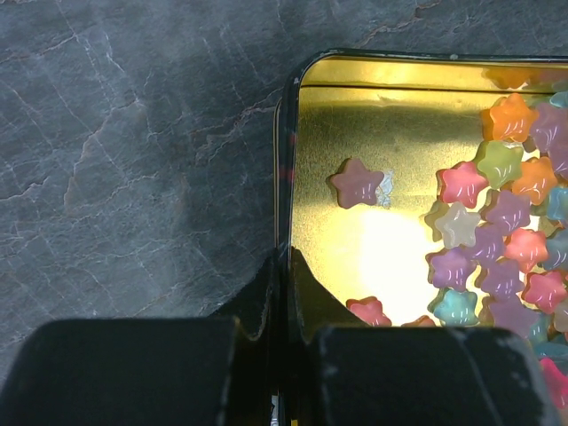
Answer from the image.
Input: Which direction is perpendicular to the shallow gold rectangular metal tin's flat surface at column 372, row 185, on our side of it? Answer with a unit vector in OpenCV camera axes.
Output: x=0.01, y=0.08, z=-1.00
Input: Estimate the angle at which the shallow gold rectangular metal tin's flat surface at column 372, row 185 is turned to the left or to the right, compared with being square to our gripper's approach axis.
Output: 2° to the right
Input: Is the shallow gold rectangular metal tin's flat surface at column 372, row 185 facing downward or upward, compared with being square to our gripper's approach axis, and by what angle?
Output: 45° upward
